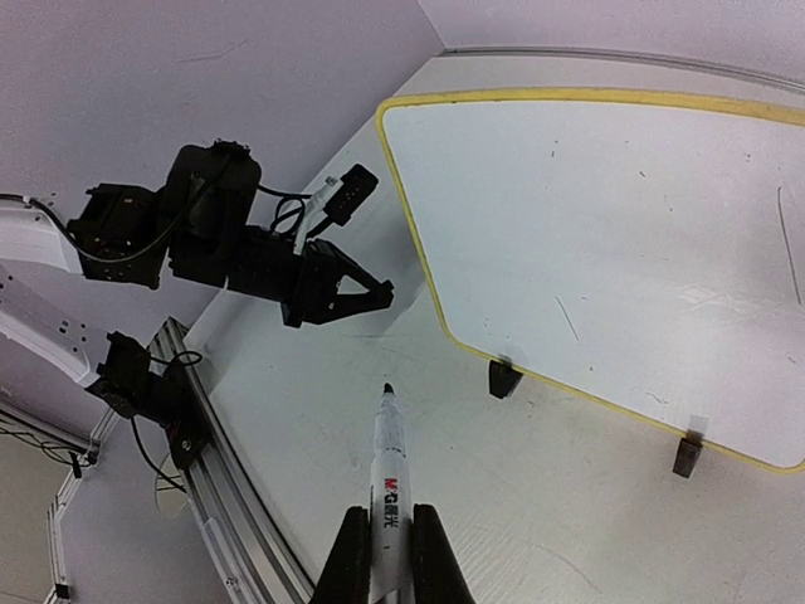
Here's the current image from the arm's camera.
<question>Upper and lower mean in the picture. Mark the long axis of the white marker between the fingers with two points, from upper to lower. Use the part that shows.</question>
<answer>(x=389, y=384) and (x=392, y=603)</answer>
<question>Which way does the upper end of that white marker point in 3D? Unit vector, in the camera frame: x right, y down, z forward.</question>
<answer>x=-0.04, y=-0.38, z=0.92</answer>
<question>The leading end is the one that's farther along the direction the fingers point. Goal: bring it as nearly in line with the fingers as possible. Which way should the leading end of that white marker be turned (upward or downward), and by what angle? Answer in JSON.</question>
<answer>{"turn": "up", "degrees": 4}</answer>
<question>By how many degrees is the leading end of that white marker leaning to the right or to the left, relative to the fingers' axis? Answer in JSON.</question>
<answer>{"direction": "left", "degrees": 1}</answer>
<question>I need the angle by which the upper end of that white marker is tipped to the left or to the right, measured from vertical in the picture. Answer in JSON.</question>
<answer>{"direction": "left", "degrees": 1}</answer>
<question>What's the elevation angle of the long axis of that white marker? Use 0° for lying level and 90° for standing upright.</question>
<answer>26°.</answer>
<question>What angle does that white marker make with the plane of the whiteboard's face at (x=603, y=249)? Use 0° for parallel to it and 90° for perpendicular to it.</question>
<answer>41°.</answer>
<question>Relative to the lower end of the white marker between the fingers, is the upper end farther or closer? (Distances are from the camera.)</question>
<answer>Farther.</answer>
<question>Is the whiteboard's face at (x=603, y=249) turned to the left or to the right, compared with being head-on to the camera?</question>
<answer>Left.</answer>
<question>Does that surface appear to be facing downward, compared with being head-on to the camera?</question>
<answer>Yes.</answer>
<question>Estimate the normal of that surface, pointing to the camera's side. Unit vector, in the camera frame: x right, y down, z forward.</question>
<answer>x=-0.64, y=0.60, z=-0.48</answer>
